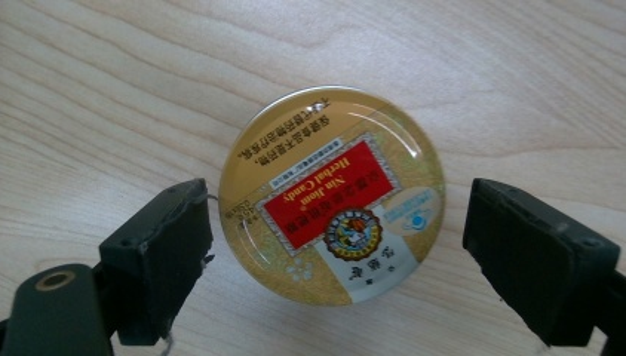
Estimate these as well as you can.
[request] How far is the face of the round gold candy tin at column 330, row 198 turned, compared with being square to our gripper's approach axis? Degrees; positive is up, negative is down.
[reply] 5
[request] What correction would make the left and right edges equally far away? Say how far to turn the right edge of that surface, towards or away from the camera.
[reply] turn it towards the camera by 5 deg
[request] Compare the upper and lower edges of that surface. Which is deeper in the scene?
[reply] the lower edge
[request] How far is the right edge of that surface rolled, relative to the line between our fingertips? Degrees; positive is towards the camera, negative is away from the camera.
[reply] -1
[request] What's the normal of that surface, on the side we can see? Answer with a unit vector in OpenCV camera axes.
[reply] [0.03, 0.23, -0.97]
